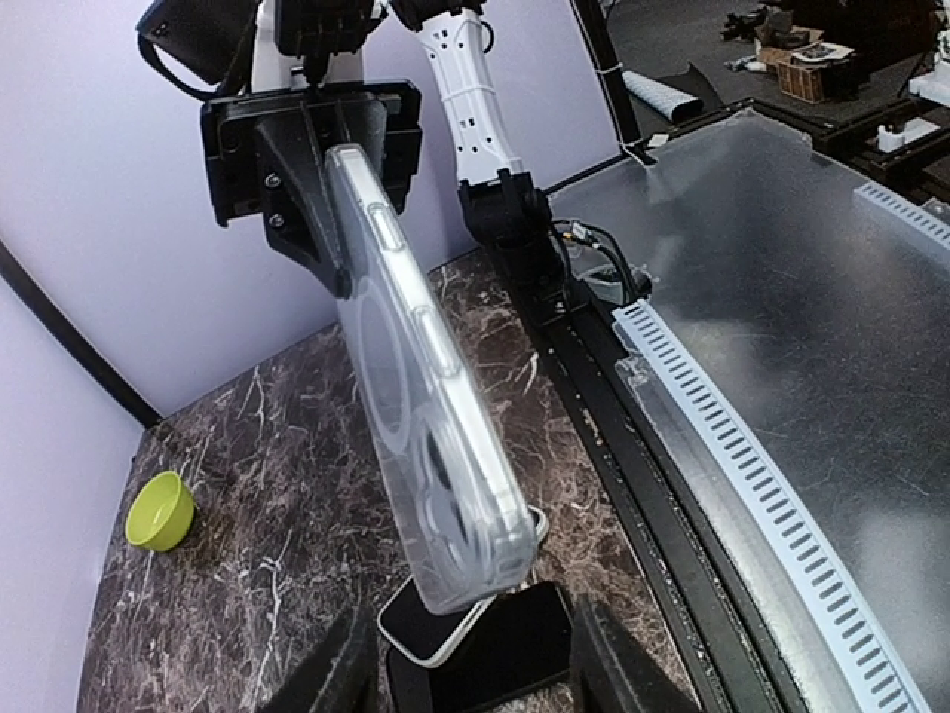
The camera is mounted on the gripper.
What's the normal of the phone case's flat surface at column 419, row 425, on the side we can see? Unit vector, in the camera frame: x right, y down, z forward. [-0.88, 0.16, -0.45]
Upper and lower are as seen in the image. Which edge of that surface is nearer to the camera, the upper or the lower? The upper edge
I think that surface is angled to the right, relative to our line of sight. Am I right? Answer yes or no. No
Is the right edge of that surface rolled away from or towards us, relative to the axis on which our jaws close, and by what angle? 62° towards us
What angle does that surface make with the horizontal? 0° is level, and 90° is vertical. 59°
